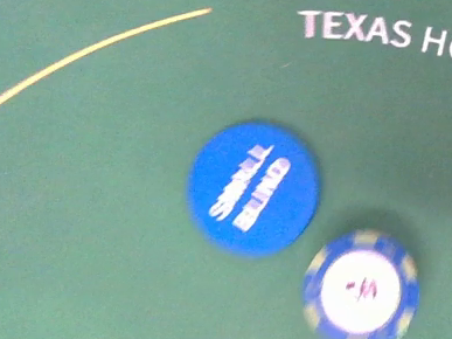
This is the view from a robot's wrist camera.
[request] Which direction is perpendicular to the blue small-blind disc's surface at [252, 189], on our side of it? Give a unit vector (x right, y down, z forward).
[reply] [-0.27, -0.17, -0.95]
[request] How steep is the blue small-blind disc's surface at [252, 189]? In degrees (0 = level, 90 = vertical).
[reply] 1°
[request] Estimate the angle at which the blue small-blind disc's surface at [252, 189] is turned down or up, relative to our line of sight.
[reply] 8° up
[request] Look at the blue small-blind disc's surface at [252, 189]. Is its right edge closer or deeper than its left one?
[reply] Closer
